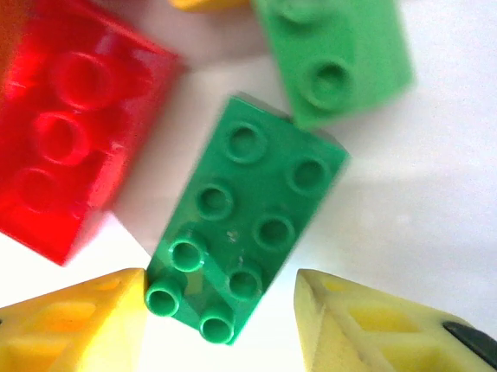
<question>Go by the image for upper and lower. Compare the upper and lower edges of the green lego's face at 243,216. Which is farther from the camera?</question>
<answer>The lower edge.</answer>
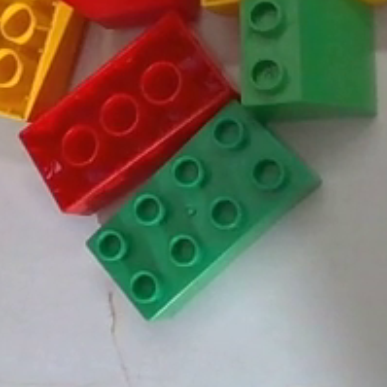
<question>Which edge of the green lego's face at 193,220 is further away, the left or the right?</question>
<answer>The left edge.</answer>
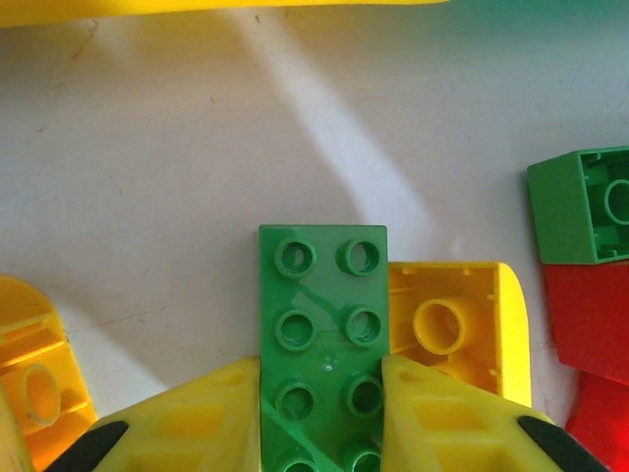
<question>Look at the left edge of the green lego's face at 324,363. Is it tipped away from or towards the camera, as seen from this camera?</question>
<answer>Towards the camera.</answer>
